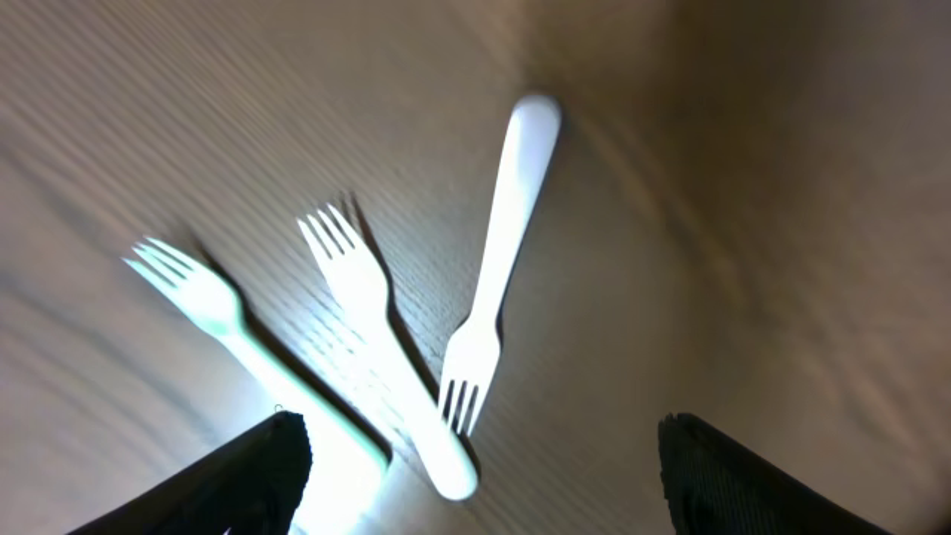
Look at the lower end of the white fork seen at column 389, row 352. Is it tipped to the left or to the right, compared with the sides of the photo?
right
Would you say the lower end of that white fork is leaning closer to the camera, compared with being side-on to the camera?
nope
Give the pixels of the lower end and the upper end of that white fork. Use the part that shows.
column 463, row 500 and column 319, row 209
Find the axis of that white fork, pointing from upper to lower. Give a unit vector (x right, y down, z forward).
x=0.40, y=0.90, z=0.16
